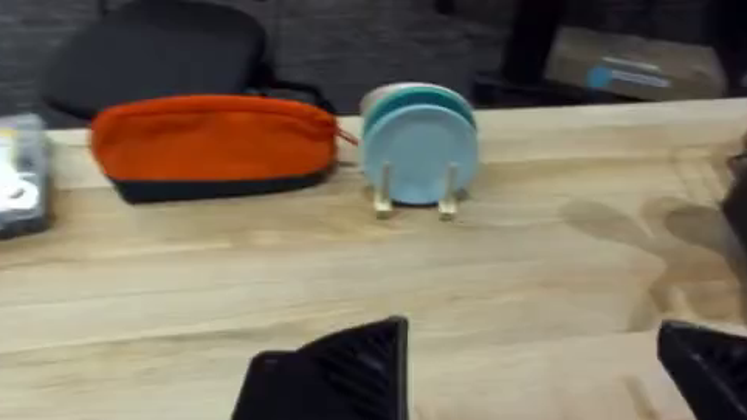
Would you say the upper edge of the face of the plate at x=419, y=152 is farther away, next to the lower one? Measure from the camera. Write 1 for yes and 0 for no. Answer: 0
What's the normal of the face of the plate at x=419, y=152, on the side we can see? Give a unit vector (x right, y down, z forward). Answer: (0.02, 0.66, -0.75)
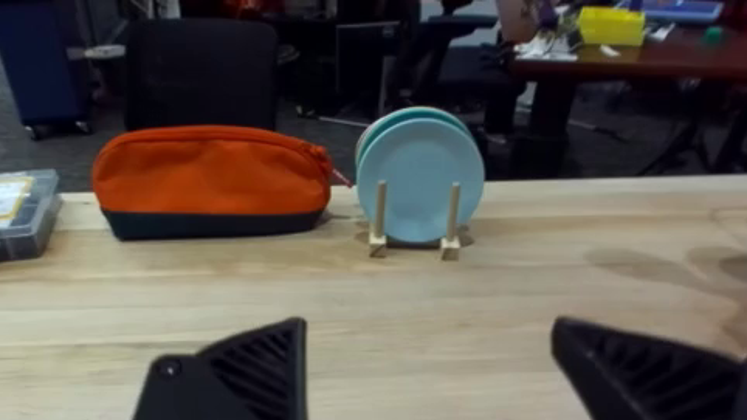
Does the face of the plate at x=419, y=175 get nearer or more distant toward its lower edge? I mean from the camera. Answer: More distant.
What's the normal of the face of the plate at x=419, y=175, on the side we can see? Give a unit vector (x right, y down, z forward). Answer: (0.03, 0.31, -0.95)
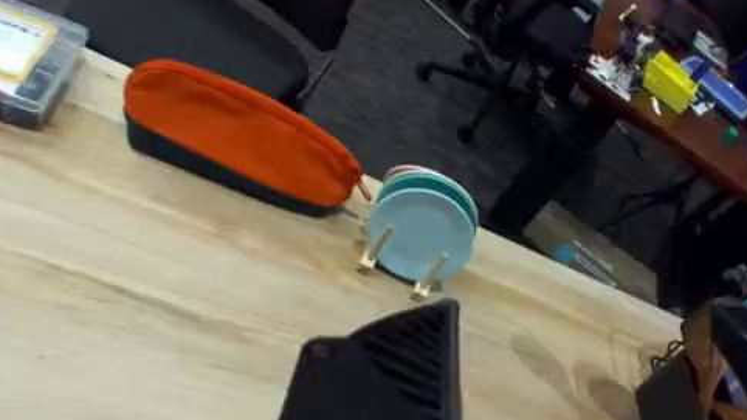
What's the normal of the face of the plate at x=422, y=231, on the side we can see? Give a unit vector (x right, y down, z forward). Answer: (-0.18, 0.50, -0.85)
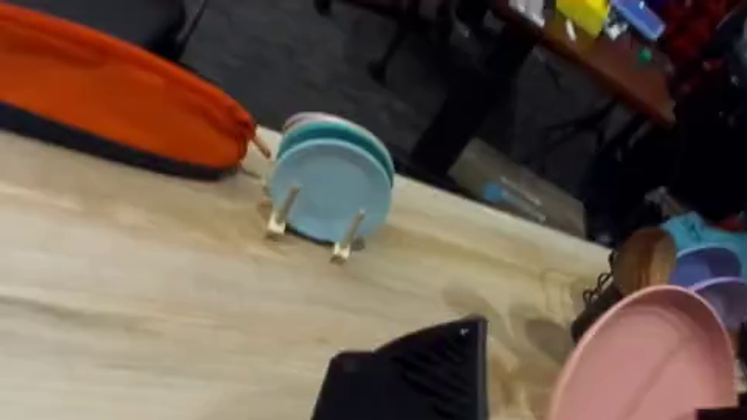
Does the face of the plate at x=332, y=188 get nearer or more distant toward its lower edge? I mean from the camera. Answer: More distant.
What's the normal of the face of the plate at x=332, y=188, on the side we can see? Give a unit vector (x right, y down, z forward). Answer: (-0.02, 0.58, -0.82)
